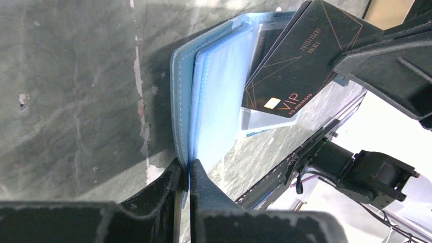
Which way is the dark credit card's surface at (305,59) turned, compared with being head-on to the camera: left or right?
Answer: Right
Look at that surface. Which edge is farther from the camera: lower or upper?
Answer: The lower edge
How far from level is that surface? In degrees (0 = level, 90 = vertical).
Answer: 40 degrees
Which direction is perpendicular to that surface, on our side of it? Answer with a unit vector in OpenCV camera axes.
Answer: (0.10, 0.68, -0.72)
